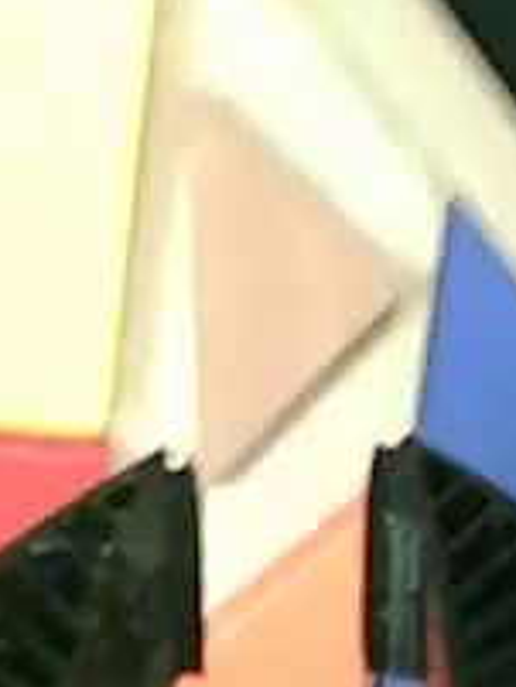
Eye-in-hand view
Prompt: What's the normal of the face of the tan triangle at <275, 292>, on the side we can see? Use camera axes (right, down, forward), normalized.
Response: [0.05, 0.21, -0.98]

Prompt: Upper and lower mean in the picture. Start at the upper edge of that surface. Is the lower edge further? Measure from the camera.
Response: Yes.

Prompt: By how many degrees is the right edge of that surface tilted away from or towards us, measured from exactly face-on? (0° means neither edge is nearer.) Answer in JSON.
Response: {"direction": "away", "degrees": 4}

